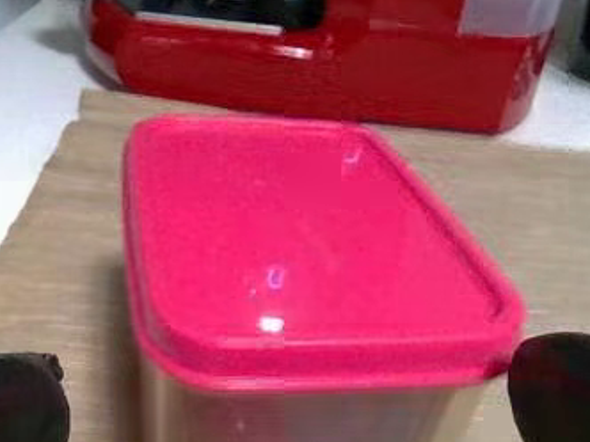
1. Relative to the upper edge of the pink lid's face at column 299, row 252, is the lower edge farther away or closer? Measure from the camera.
Closer.
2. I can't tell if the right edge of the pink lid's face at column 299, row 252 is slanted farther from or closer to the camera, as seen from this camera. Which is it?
Farther.
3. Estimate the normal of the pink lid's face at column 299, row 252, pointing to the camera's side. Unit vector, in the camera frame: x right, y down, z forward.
x=0.10, y=-0.89, z=-0.44
